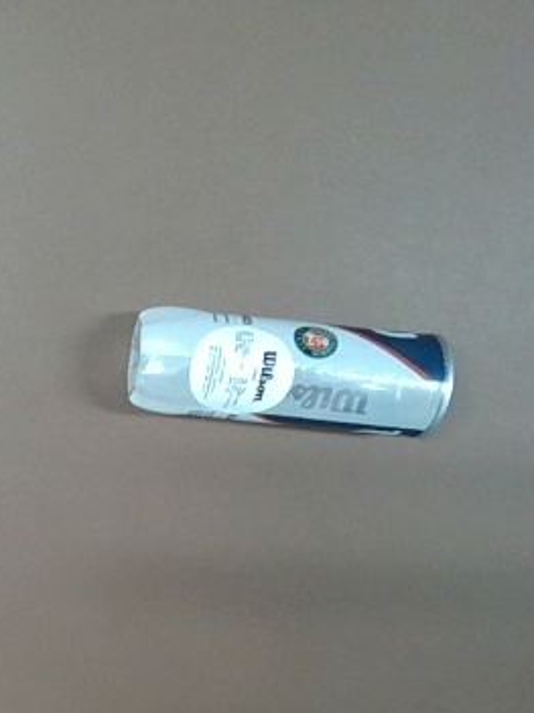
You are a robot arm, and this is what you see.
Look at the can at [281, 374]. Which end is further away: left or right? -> the right end
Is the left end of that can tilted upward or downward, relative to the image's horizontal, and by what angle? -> upward by 7 degrees
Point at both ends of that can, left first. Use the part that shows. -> [130, 355] and [449, 395]
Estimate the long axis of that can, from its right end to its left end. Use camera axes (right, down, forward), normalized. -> [-0.94, -0.15, -0.30]
